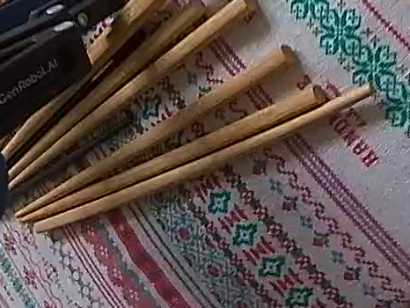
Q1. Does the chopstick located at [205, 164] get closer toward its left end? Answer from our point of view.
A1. no

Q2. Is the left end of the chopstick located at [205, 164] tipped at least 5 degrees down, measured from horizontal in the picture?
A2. yes

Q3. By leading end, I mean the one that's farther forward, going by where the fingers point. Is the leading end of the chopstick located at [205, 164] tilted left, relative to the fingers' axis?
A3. yes

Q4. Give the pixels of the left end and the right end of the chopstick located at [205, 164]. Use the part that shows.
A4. [35, 229] and [371, 88]

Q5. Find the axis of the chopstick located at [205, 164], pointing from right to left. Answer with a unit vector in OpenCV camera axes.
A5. x=-0.72, y=0.32, z=0.62

